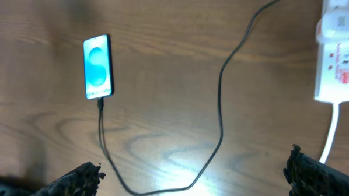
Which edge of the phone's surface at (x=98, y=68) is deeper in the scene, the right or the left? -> Left
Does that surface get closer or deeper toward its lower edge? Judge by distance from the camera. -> Closer
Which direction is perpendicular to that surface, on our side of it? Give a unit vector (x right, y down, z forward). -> (-0.32, -0.13, -0.94)
